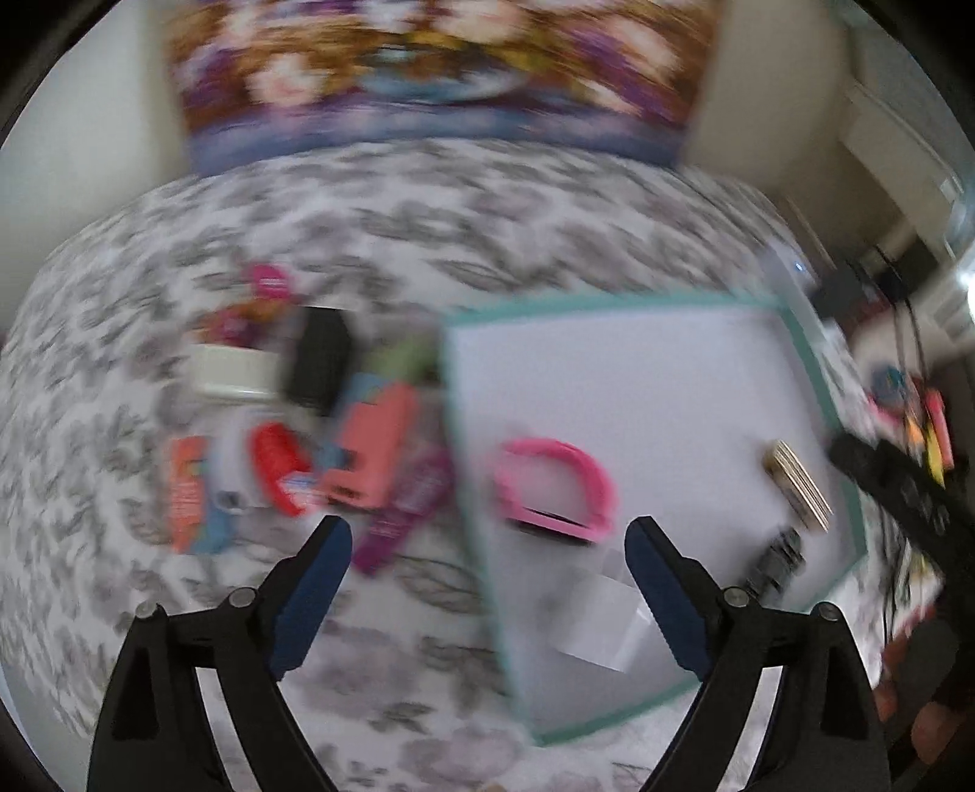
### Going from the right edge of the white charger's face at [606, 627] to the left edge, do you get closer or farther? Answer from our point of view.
closer

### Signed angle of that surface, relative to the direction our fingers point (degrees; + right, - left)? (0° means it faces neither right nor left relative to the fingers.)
4

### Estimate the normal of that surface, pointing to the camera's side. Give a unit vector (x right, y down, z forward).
x=0.08, y=-0.38, z=-0.92

